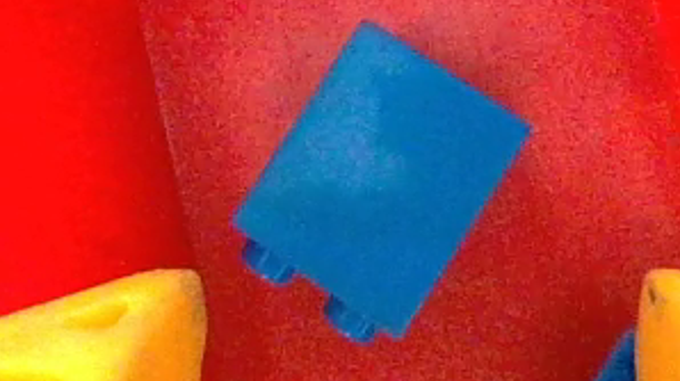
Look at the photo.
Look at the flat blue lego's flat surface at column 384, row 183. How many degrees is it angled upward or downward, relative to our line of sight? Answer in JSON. {"direction": "down", "degrees": 3}
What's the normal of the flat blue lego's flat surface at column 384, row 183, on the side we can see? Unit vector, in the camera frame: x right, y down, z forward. (-0.11, 0.06, -0.99)
